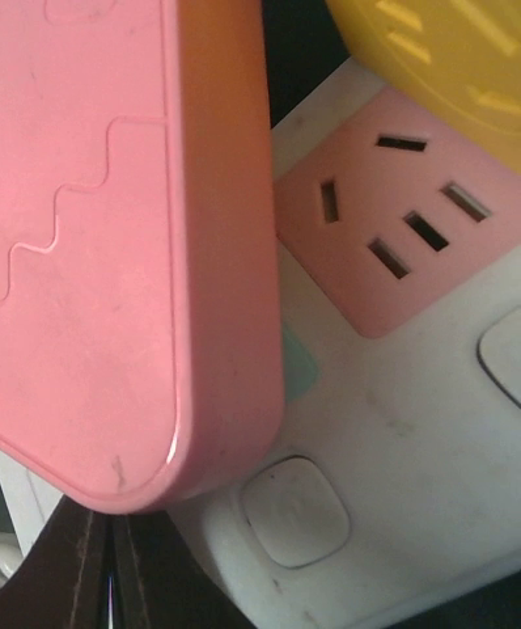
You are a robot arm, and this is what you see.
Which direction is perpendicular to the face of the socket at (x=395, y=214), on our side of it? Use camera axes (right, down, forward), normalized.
x=-0.37, y=-0.20, z=-0.91

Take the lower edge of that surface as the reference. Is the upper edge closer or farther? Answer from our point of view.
farther

